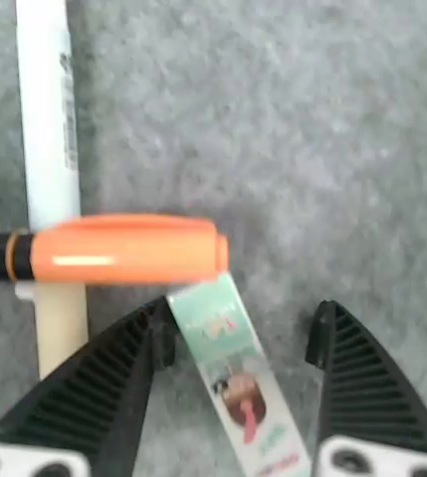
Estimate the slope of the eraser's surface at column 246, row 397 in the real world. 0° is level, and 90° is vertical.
4 deg
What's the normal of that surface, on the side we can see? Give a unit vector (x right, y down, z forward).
(0.12, 0.06, -0.99)
